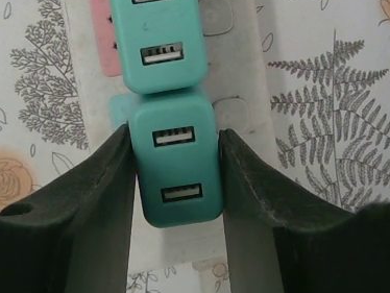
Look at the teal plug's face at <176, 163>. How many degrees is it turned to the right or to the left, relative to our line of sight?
5 degrees to the right
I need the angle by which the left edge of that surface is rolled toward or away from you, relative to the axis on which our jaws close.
6 degrees toward me
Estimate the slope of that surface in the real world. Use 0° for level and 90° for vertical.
1 degree
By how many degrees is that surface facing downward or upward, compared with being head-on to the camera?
17 degrees downward
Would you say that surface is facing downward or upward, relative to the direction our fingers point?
Upward
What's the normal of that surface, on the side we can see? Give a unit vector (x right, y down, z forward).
(0.12, 0.25, -0.96)
